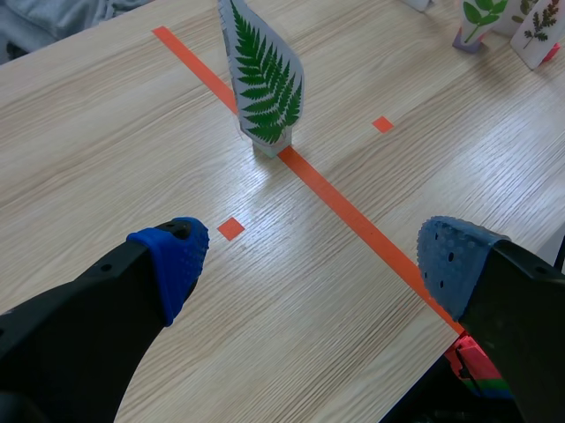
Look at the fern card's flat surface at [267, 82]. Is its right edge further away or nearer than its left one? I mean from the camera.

Further away

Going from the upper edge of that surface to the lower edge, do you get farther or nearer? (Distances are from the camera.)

Farther

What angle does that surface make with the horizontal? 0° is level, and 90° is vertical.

71 degrees

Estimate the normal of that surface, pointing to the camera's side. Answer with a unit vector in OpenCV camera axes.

(0.65, 0.45, -0.62)

